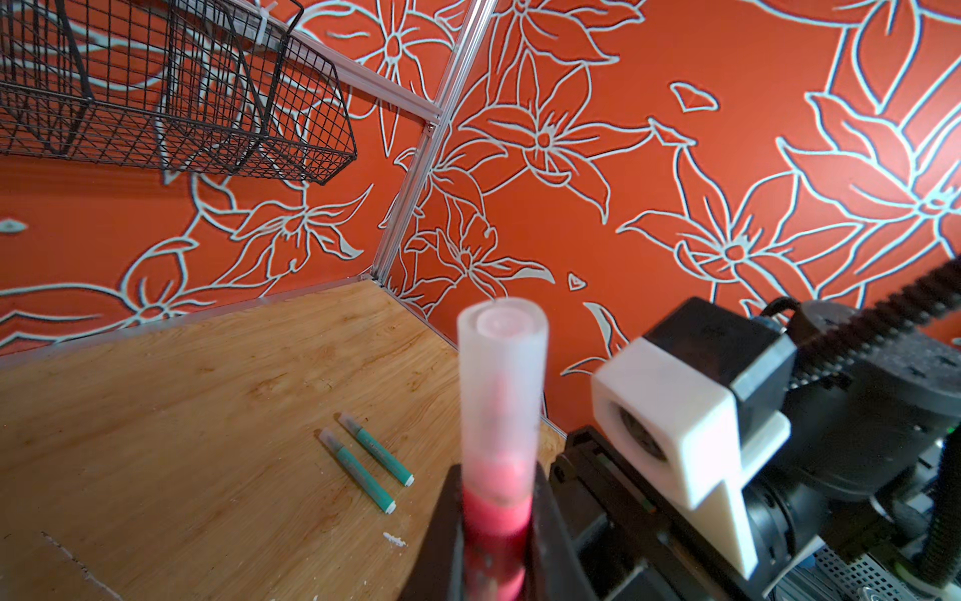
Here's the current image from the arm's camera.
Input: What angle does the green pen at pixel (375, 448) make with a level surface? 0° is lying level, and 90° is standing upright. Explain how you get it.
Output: Ends: left (340, 414); right (412, 483)
Axis, right to left (right, down, forward): [-0.80, -0.54, 0.27]
Up: [0.45, -0.80, -0.40]
Result: 2 degrees
